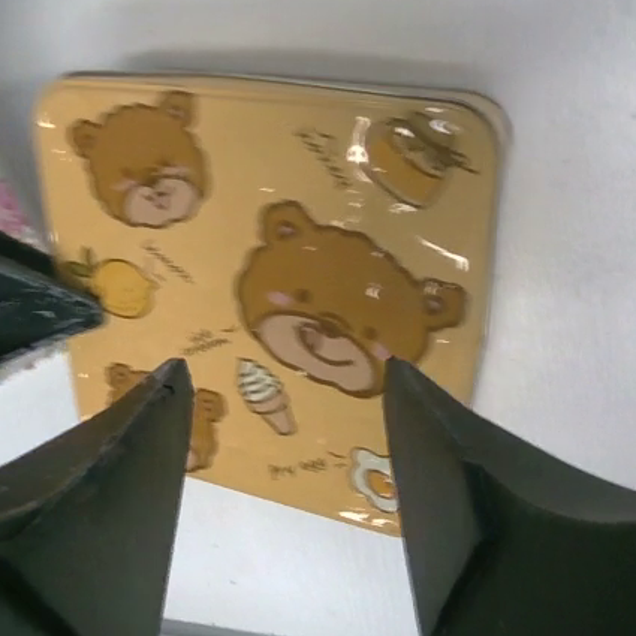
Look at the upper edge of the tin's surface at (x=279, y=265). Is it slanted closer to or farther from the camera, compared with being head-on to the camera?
Closer.
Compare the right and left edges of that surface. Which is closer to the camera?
Right.
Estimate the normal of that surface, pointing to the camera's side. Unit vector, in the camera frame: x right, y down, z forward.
x=-0.30, y=0.42, z=-0.85
